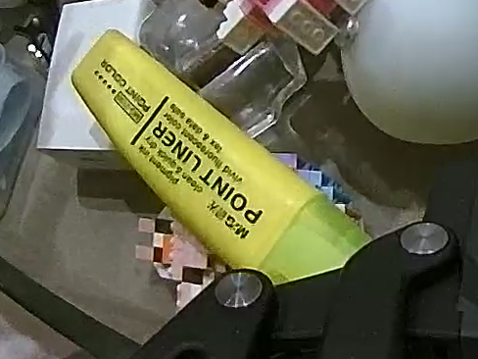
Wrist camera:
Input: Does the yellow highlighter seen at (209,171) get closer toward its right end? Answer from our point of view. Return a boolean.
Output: true
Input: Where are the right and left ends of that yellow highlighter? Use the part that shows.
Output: (345,275) and (86,53)
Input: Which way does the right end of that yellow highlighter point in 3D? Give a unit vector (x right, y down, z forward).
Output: x=0.70, y=0.54, z=-0.48
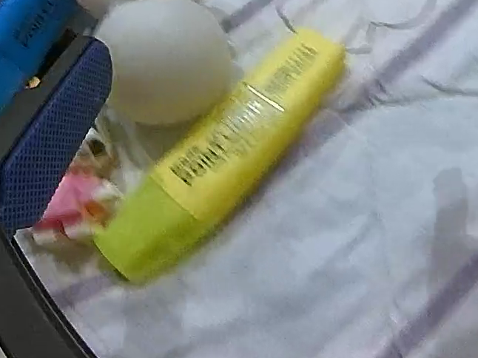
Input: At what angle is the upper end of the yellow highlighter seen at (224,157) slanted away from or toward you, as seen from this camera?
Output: away by 8°
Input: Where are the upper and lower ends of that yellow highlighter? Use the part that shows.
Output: (330,36) and (114,268)
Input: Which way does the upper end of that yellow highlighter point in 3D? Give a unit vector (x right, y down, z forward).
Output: x=0.65, y=-0.76, z=0.10
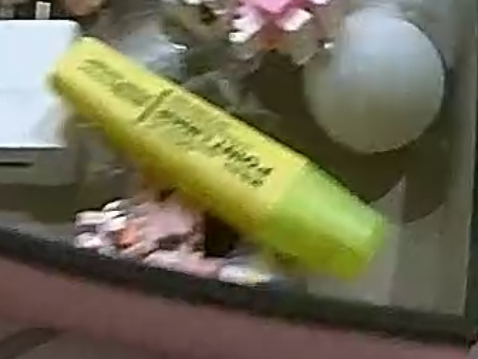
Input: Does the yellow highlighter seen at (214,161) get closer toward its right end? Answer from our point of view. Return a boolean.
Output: true
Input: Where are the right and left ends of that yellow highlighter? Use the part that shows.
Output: (372,258) and (60,57)
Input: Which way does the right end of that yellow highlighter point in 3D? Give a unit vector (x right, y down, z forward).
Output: x=0.83, y=0.53, z=-0.18
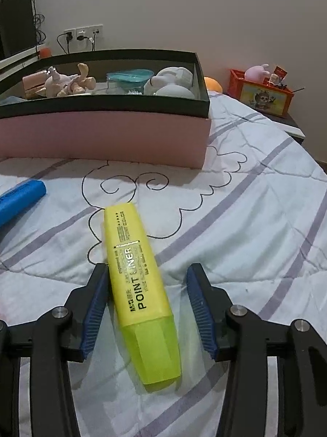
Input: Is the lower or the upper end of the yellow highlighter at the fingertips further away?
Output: upper
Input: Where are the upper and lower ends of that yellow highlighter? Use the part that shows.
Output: (118,204) and (163,381)
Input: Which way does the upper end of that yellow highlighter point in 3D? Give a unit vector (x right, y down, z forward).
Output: x=-0.28, y=-0.76, z=0.59
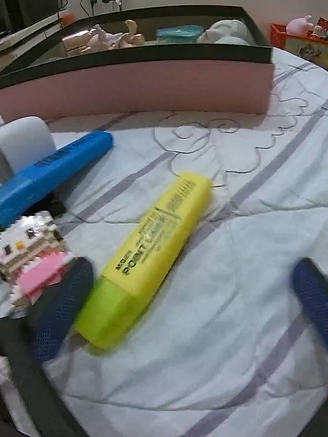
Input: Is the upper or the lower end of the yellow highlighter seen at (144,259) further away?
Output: upper
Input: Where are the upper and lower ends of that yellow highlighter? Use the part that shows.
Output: (200,173) and (90,343)
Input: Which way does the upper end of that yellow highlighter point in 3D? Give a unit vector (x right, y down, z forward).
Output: x=0.51, y=-0.76, z=0.41
